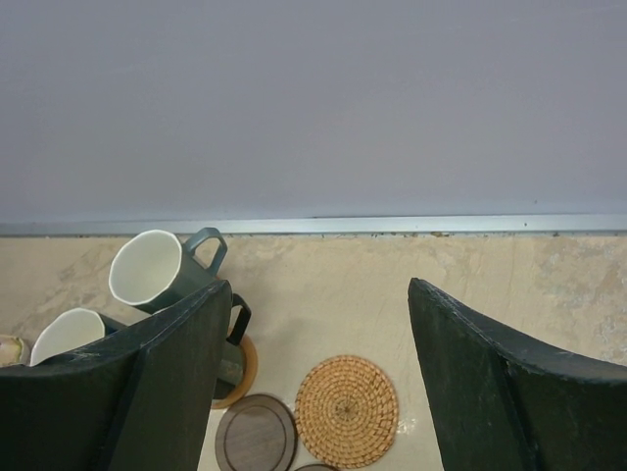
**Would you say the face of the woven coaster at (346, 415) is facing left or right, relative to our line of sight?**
left

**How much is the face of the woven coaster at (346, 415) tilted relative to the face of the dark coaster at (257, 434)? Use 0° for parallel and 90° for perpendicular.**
1°

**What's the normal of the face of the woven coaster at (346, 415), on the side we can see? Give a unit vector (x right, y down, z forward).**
x=-0.25, y=-0.46, z=-0.85

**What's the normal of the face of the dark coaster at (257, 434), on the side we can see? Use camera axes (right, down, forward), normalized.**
x=-0.25, y=-0.45, z=-0.86

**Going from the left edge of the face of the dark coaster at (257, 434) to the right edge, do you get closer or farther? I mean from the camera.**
closer

